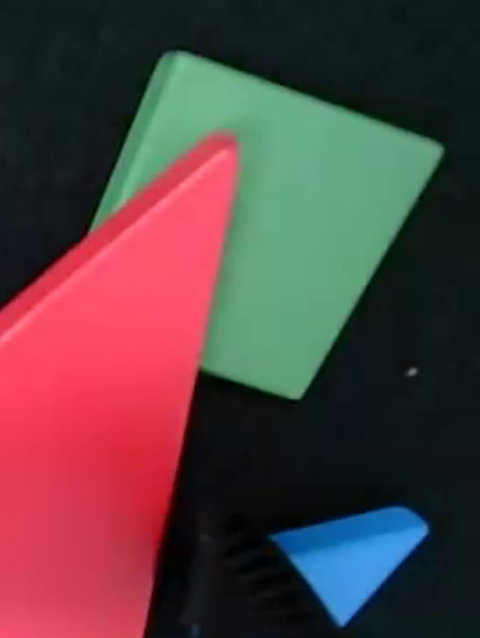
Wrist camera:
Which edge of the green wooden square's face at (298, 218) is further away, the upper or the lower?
The lower edge.
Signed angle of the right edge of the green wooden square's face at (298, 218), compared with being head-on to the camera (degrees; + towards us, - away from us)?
-25
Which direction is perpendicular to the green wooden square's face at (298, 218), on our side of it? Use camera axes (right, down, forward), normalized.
[0.37, 0.26, -0.89]
